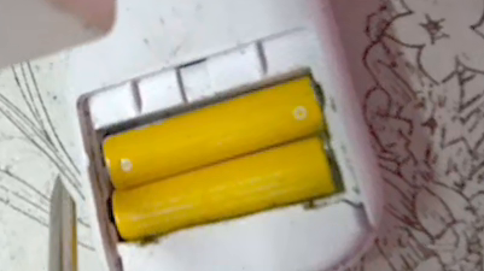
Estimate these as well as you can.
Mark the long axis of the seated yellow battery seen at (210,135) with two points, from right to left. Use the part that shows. (320,99) and (104,169)
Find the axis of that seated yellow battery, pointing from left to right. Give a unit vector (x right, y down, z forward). x=0.95, y=-0.30, z=-0.11
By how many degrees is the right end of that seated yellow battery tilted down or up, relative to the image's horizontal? 18° up
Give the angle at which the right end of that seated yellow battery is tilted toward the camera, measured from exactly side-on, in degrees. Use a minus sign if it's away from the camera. 8
